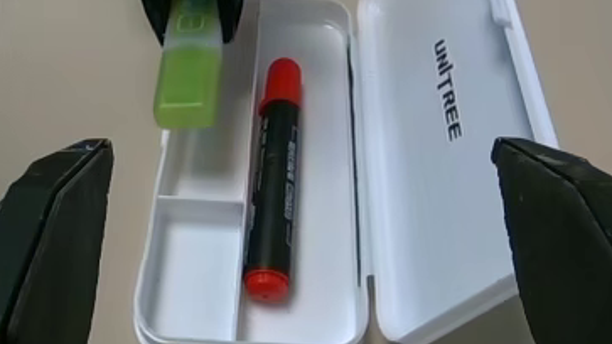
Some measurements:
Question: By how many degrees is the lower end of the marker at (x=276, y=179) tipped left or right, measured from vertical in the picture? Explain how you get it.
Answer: Ends: lower (x=266, y=302); upper (x=286, y=58)
Result: 5 deg left

